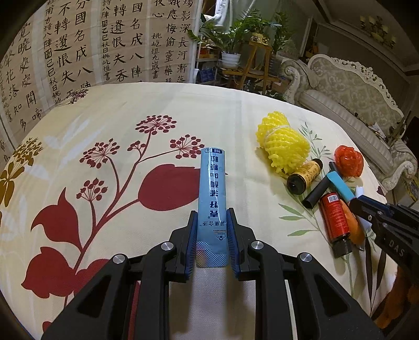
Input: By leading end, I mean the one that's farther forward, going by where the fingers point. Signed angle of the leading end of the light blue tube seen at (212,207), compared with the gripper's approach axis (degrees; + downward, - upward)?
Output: -61
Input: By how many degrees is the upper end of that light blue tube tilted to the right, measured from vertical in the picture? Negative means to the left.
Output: 1
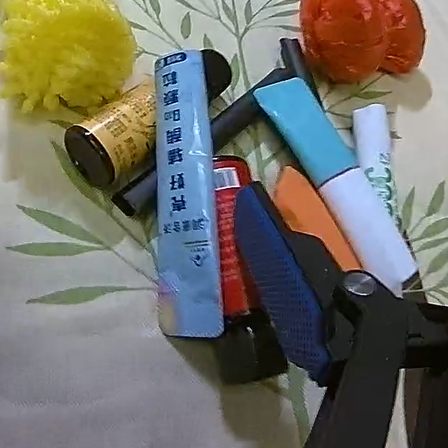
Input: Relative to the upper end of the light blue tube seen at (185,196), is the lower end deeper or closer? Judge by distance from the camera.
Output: closer
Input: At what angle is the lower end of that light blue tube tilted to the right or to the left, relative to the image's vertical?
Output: 2 degrees to the right
